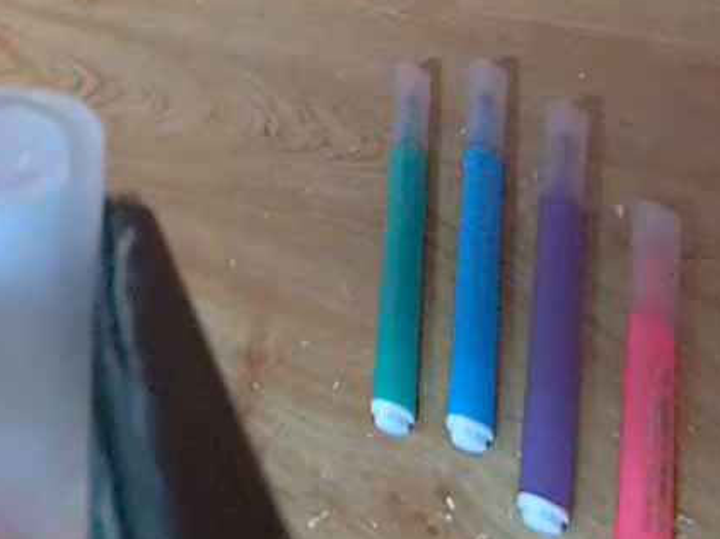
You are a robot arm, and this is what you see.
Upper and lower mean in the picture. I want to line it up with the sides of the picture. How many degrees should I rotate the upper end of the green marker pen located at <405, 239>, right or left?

turn it left by 3 degrees

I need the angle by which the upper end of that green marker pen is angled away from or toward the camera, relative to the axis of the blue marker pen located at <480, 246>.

away by 1 degree

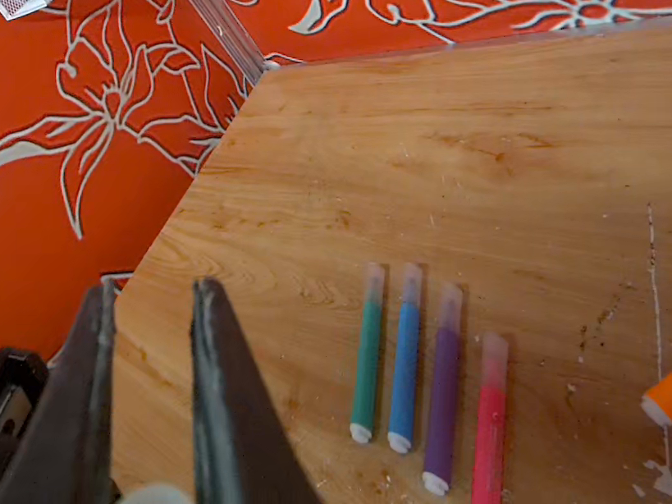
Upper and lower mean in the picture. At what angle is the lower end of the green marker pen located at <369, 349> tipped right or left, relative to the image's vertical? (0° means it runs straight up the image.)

left by 5 degrees

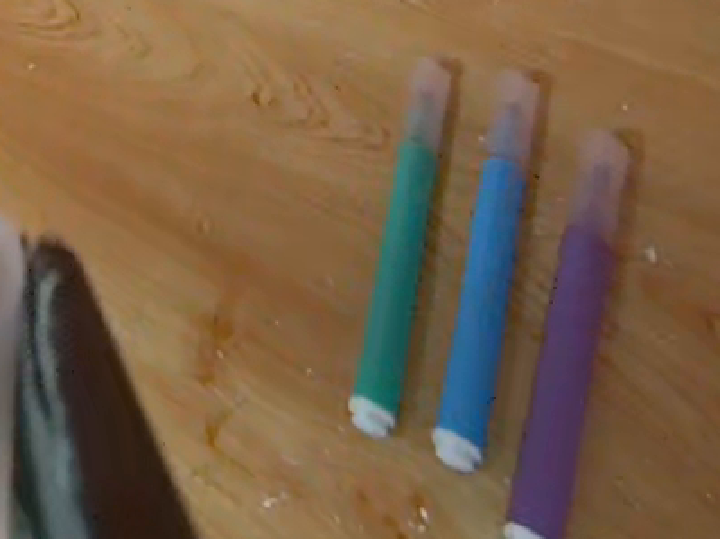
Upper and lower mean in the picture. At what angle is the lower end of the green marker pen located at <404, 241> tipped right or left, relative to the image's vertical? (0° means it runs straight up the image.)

left by 10 degrees

